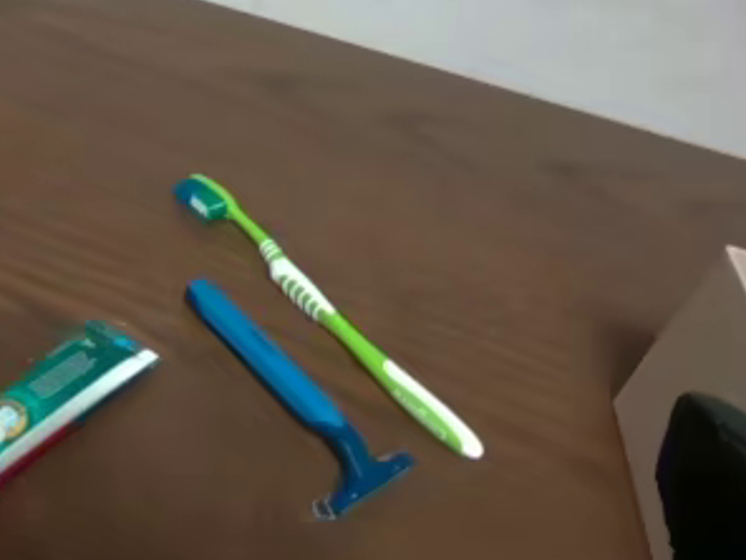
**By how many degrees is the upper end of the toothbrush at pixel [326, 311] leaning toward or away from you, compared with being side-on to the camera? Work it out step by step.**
Ends: upper [190, 172]; lower [474, 461]
Axis, lower to upper (right, down, forward): [-0.67, -0.62, 0.41]
Result: 26° away from me

